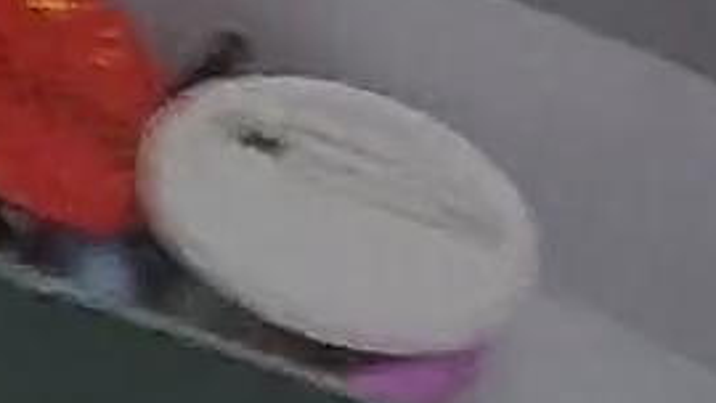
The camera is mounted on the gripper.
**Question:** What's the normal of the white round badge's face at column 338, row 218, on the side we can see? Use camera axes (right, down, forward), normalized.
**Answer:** (0.26, -0.74, -0.61)

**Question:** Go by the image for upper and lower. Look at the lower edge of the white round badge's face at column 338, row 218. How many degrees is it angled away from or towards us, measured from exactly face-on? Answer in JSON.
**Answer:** {"direction": "towards", "degrees": 50}

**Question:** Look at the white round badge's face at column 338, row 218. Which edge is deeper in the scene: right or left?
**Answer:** the right edge

